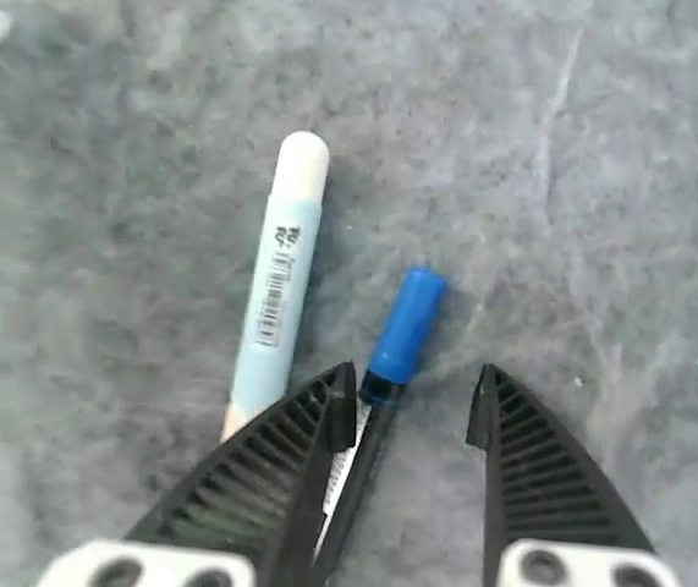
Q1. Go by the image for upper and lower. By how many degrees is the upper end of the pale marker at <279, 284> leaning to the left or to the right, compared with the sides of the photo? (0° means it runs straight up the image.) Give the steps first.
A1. Ends: upper <311, 133>; lower <246, 438>
Result: 12° to the right

